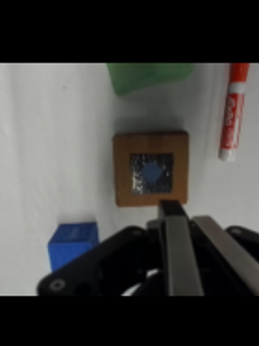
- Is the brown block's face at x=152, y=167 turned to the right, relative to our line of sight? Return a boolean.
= True
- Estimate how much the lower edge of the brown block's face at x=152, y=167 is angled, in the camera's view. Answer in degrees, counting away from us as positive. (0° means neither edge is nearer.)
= 12
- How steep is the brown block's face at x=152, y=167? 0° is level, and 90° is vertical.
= 4°.
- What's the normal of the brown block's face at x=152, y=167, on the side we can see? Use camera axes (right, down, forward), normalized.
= x=0.08, y=0.23, z=-0.97
